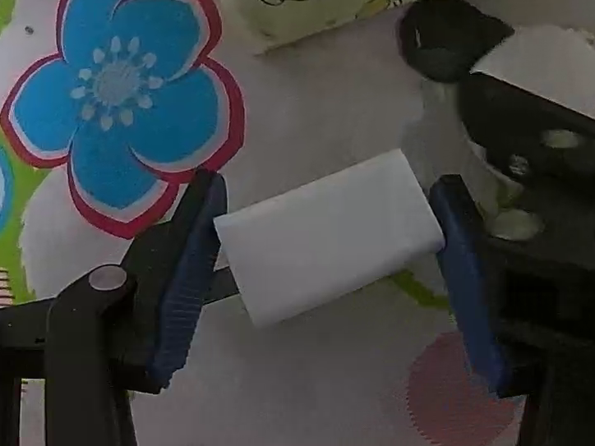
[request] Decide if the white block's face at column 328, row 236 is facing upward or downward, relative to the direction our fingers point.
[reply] up
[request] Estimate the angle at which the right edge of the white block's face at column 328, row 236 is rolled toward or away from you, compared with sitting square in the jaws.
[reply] 1° away
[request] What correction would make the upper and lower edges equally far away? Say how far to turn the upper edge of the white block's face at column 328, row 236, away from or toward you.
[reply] turn it 8° toward me
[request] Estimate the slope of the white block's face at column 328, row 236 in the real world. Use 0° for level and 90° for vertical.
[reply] 1°
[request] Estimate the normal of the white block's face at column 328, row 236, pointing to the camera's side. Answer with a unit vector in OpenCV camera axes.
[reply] [-0.01, -0.16, -0.99]
